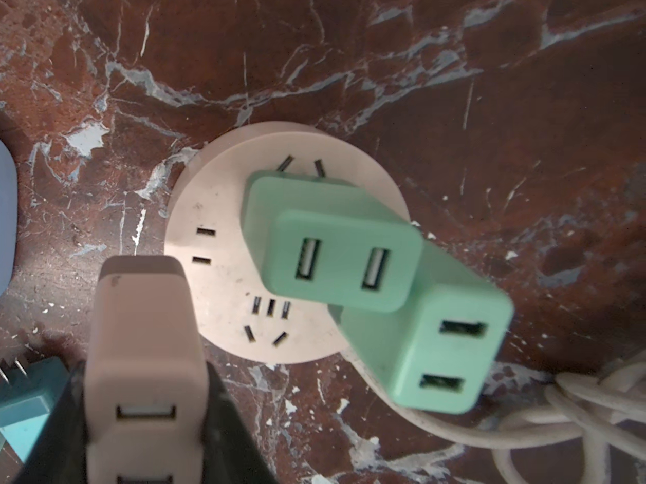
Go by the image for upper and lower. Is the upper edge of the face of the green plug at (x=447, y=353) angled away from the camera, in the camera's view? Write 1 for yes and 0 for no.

0

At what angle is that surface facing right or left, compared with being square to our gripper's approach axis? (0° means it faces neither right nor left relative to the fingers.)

6° left

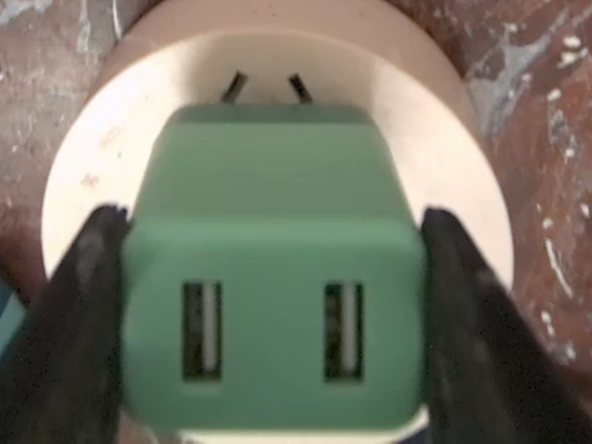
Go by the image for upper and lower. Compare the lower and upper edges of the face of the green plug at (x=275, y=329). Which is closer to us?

upper

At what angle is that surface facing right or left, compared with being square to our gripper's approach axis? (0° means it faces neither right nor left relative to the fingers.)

0°

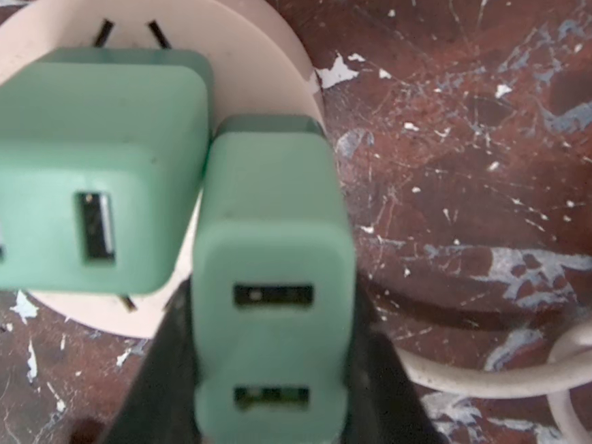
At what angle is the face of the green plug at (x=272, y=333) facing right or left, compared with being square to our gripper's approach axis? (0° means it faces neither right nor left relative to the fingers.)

0°

